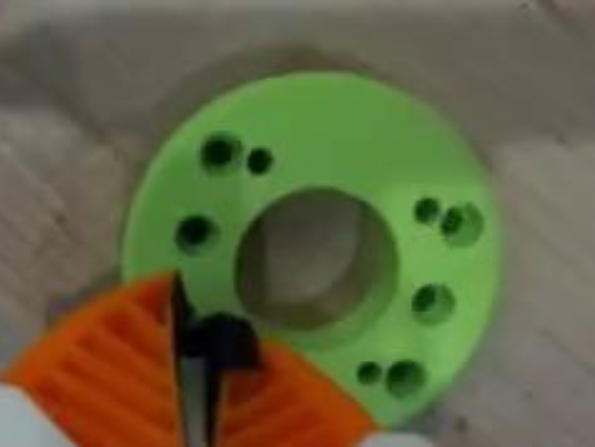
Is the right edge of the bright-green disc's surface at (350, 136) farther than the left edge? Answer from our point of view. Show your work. Normal (right, down, forward): [0.17, 0.14, -0.98]
Result: yes
